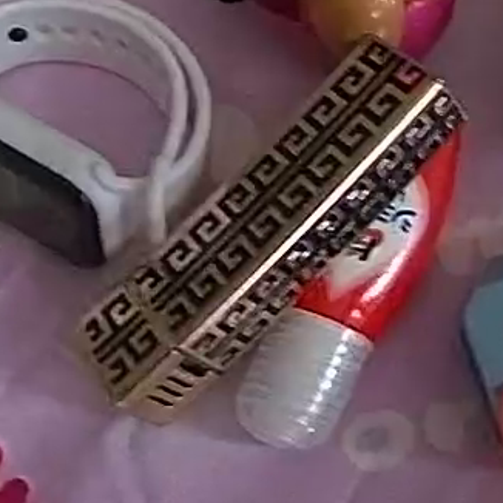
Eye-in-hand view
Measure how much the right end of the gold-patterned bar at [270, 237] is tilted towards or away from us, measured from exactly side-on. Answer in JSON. {"direction": "towards", "degrees": 3}
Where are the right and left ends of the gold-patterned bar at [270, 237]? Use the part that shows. [428, 71] and [105, 394]
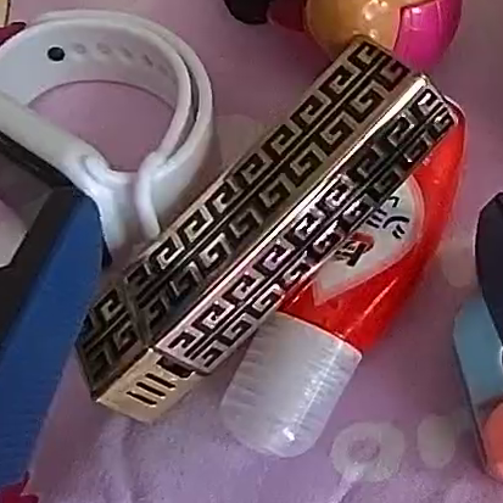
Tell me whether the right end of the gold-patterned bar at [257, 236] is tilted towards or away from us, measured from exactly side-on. Towards
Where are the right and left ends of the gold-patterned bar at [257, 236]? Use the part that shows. [421, 72] and [87, 391]
